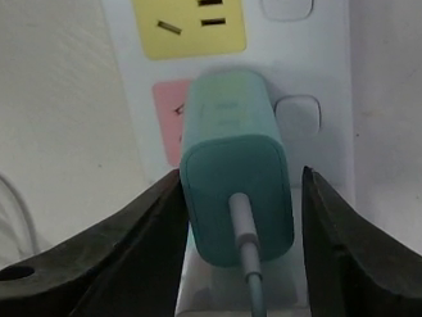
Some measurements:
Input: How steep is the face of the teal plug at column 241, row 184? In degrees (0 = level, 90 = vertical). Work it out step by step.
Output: Normal (right, down, forward): x=-0.01, y=0.43, z=-0.90
Up: x=-0.14, y=0.53, z=-0.84
Result: 10 deg
